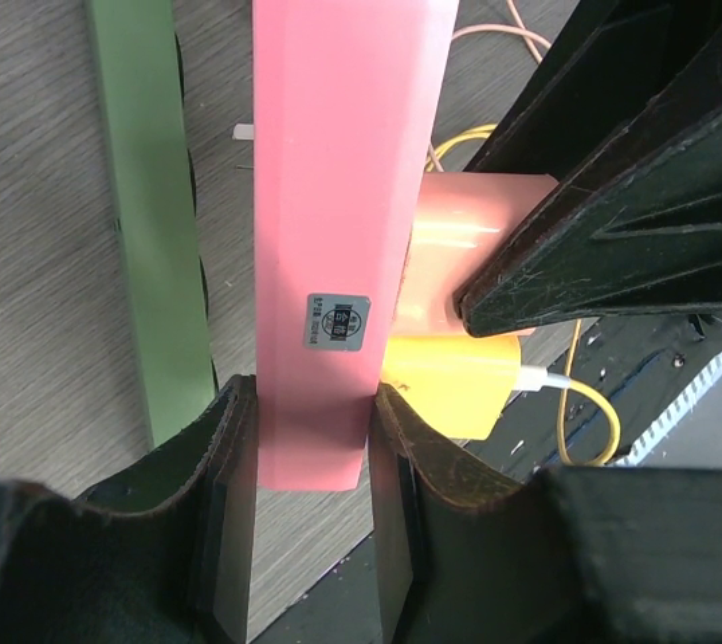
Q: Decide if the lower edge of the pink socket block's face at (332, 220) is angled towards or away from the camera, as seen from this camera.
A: away
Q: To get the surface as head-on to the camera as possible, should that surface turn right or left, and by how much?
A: turn it 5° left
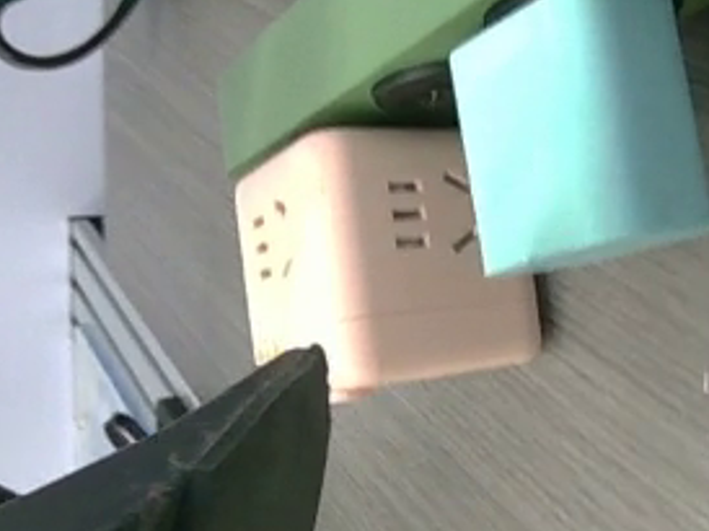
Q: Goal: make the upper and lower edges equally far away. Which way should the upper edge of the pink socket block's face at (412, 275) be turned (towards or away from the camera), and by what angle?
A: turn it 5° towards the camera
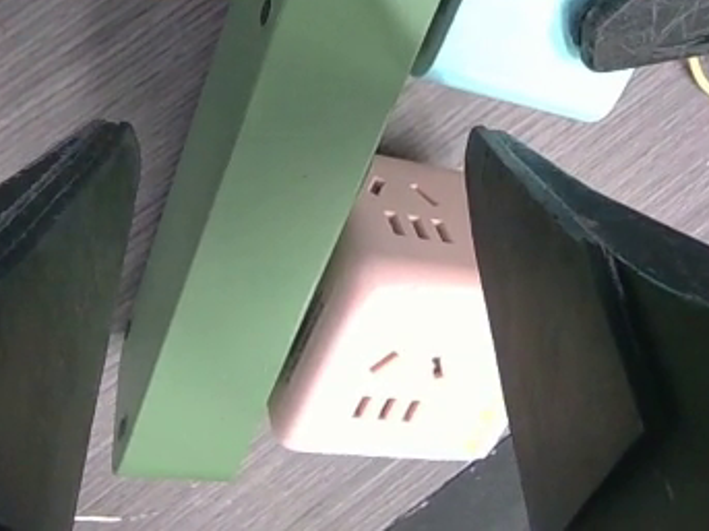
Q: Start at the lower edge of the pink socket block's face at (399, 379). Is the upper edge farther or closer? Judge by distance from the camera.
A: closer
